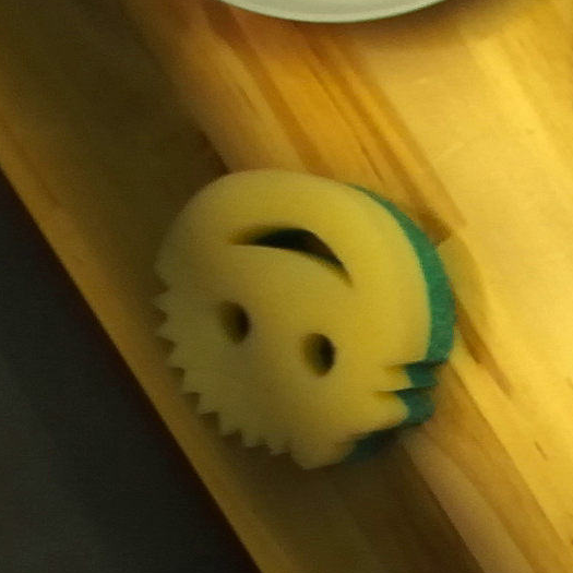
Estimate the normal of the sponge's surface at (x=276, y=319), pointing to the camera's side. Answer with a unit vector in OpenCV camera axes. [-0.53, -0.04, -0.85]
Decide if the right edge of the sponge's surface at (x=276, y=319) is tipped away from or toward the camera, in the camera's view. Toward
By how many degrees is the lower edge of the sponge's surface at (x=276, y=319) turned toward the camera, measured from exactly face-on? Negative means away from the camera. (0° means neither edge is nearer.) 1
